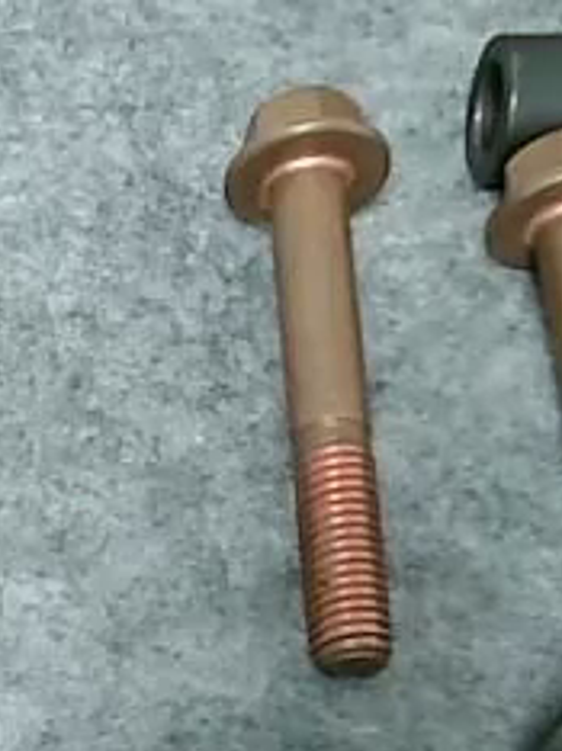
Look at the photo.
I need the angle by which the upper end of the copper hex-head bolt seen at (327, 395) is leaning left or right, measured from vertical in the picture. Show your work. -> Ends: upper (298, 87); lower (354, 676)
Result: left by 5°
